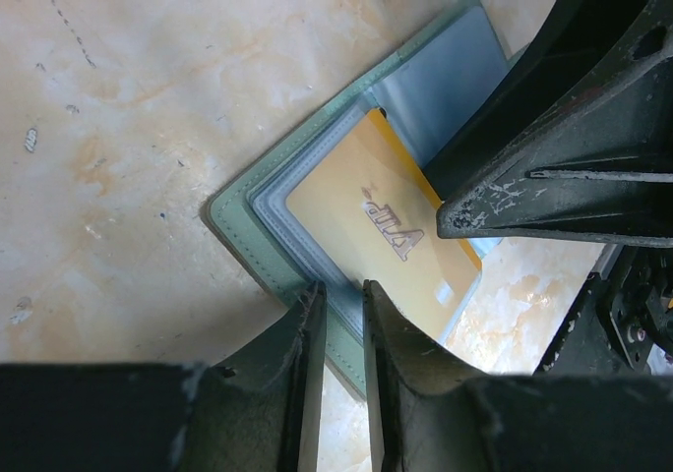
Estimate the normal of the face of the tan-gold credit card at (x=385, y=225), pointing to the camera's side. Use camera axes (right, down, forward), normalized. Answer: [0.52, -0.01, -0.86]
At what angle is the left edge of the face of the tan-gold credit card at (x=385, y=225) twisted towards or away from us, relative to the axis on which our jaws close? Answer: towards by 32 degrees
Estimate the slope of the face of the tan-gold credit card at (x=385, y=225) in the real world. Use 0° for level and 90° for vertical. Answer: 3 degrees
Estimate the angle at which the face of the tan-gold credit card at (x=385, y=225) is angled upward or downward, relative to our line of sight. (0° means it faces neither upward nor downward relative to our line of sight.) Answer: up by 2 degrees
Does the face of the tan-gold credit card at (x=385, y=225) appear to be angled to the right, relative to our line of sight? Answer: yes
